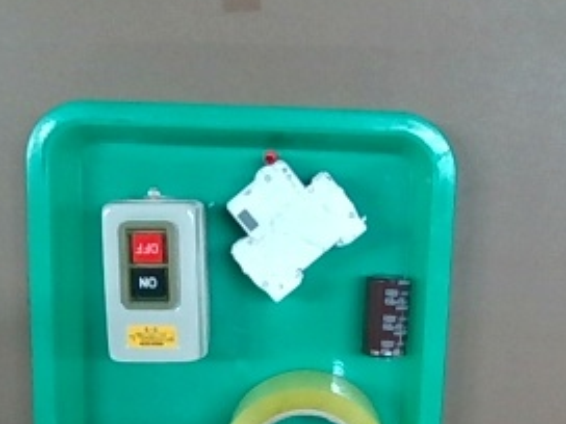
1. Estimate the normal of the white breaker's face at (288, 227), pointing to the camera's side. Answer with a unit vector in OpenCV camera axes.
x=-0.10, y=0.01, z=-1.00
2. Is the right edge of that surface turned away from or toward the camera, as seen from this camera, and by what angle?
5° toward
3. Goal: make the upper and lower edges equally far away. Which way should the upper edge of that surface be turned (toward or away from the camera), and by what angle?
Turn it 2° away from the camera
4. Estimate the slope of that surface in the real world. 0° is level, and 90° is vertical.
3°
